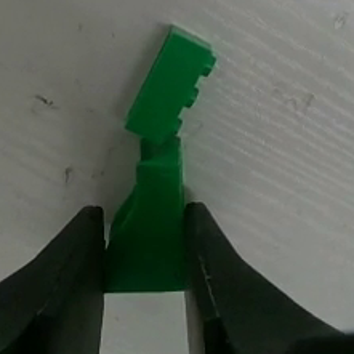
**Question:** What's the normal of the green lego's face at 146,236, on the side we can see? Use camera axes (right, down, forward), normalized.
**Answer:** [0.01, 0.18, -0.98]

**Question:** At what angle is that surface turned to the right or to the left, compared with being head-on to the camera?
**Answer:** left by 2°

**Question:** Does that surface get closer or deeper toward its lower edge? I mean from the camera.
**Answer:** deeper

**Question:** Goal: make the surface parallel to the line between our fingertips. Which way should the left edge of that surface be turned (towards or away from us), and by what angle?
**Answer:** 0°

